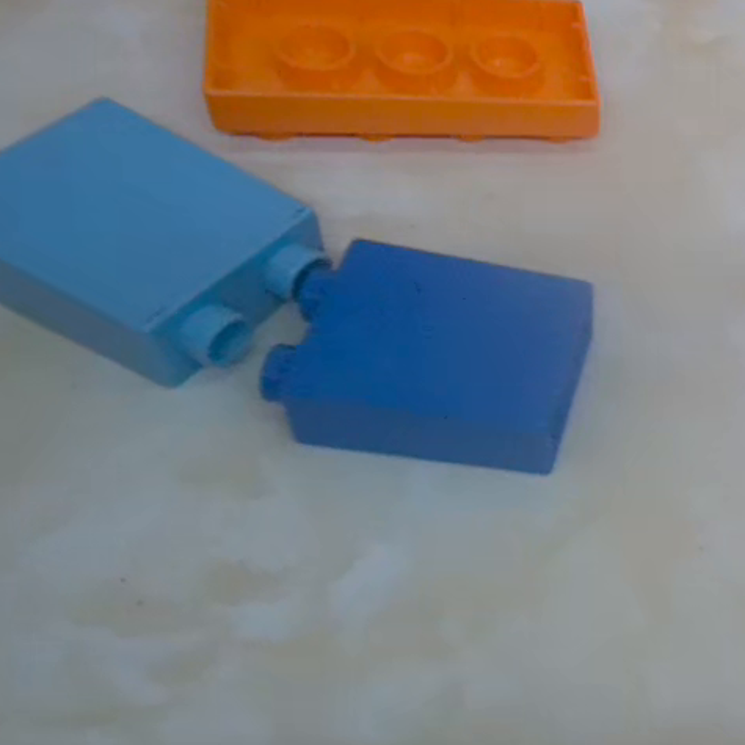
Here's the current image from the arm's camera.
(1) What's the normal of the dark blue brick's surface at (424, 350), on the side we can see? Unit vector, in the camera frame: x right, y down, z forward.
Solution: [-0.12, -0.56, -0.82]
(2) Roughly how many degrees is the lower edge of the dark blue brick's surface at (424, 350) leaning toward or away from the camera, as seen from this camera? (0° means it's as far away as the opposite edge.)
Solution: Toward by 35°.
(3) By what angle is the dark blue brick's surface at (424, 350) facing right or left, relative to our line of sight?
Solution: Left by 7°.
